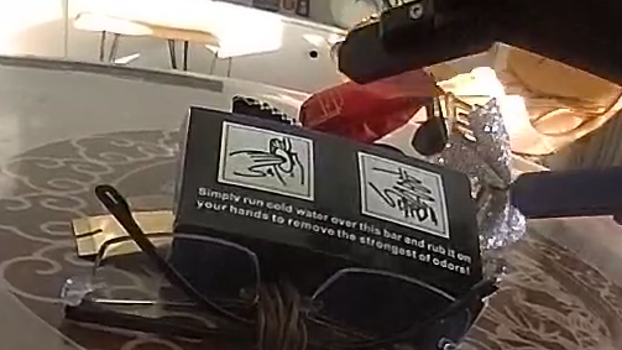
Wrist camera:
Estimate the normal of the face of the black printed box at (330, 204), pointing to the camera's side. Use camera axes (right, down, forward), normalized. (0.23, -0.69, -0.69)
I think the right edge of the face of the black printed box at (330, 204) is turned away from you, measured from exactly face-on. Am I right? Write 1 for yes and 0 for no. 1
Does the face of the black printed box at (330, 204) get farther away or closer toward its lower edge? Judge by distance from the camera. Closer.
